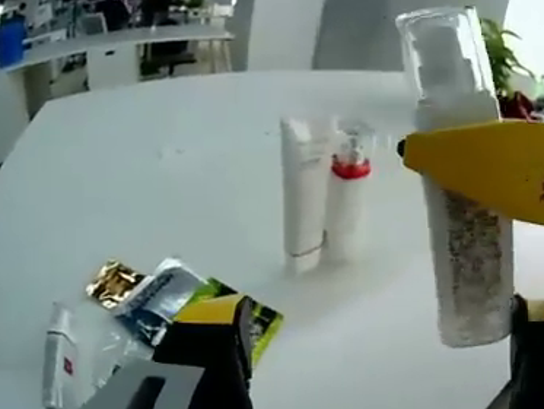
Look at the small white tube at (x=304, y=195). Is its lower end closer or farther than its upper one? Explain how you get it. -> Ends: lower (x=302, y=272); upper (x=309, y=117)
Axis, upper to lower (right, down, forward): [0.02, 0.81, 0.59]
Result: Farther.
